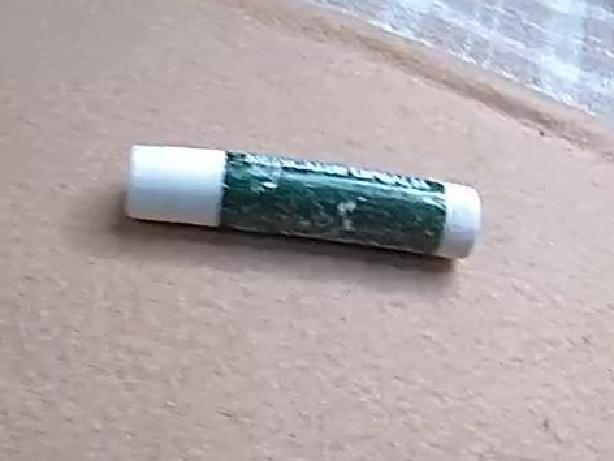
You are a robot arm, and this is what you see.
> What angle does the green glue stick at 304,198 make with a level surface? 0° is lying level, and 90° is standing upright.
0°
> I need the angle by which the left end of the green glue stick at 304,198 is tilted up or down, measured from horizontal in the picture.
up by 8°
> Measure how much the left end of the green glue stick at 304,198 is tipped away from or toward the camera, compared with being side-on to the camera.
toward by 6°
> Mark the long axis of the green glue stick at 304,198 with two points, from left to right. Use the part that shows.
127,180 and 480,228
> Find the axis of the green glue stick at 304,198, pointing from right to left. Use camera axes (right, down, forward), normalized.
x=-0.99, y=-0.12, z=-0.11
